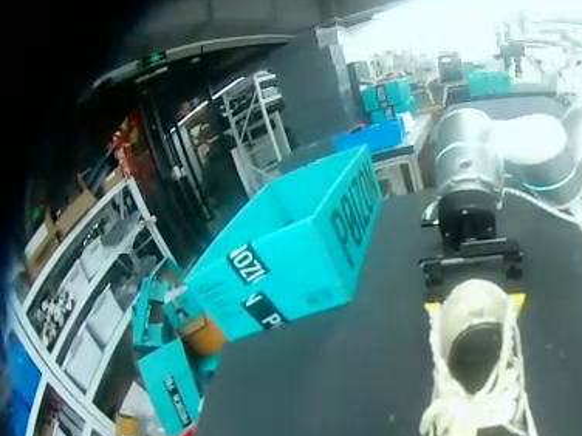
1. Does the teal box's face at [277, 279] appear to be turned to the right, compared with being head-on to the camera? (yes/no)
no
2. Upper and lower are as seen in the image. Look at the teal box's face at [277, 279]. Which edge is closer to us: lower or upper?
the upper edge
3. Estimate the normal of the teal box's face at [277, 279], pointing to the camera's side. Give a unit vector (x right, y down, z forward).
x=-0.30, y=0.45, z=-0.84
